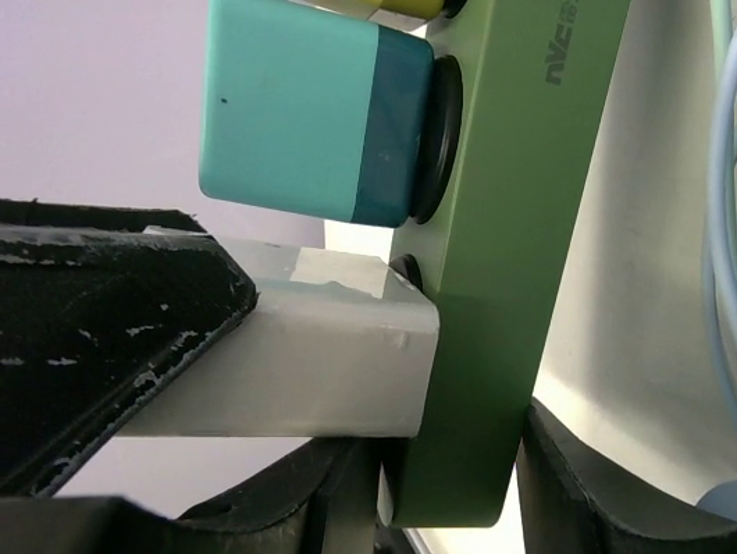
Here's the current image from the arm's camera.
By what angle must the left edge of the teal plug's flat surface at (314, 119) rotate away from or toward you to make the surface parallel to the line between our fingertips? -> turn it 16° away from me
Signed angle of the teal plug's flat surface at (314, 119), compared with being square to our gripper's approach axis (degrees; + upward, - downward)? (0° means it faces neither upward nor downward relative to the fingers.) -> 31
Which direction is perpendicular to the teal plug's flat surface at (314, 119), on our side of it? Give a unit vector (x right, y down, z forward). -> (0.13, 0.20, -0.97)
